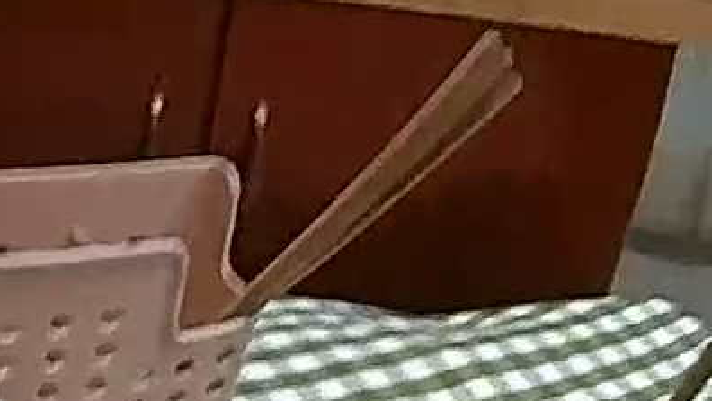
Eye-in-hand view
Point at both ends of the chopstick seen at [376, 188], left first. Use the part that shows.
[230, 319] and [515, 50]
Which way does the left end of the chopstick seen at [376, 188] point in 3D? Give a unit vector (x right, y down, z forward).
(-0.72, 0.64, 0.25)
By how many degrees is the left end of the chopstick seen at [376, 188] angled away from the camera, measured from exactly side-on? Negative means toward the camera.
14
